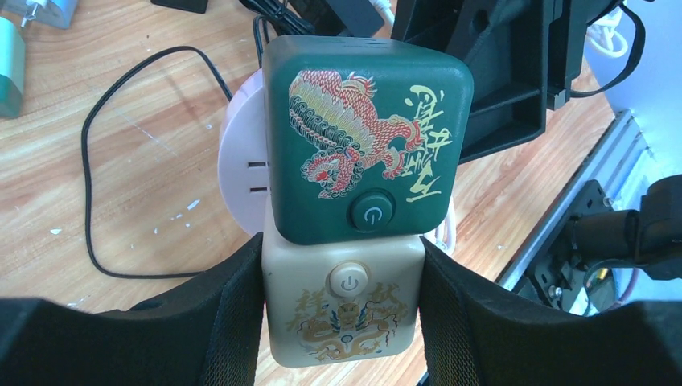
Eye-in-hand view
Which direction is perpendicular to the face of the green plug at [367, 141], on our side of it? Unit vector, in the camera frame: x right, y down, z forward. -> [0.15, 0.39, -0.91]
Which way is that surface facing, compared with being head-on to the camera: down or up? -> Down.
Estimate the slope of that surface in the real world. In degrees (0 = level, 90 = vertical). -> 39°.
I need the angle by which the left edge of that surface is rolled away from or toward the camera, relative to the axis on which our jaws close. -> Toward the camera by 10°.
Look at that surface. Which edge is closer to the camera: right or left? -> The left edge.
